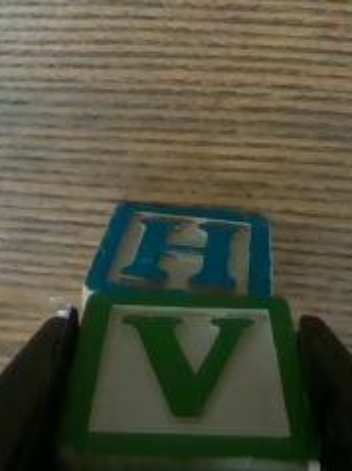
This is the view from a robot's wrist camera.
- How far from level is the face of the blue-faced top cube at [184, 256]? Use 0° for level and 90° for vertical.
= 89°
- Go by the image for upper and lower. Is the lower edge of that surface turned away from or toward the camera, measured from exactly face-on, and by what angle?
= toward the camera by 58°
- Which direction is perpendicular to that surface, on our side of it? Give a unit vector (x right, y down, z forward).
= [0.07, -0.86, -0.50]
